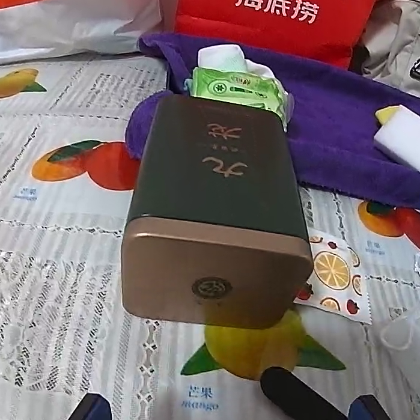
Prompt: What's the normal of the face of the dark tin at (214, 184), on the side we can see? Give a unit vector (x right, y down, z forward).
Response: [0.17, -0.70, -0.69]

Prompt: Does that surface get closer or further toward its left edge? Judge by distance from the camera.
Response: Closer.

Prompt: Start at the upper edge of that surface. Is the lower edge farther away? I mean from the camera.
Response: No.

